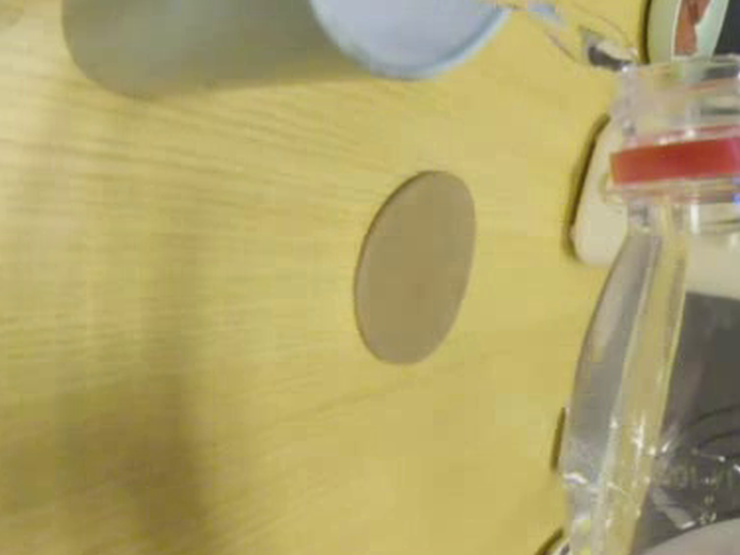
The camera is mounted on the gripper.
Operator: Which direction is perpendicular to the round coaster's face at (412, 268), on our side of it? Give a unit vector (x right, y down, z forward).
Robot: x=0.73, y=0.18, z=-0.65
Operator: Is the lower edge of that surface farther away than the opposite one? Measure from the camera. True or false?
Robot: true
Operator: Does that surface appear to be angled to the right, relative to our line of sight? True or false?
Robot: true
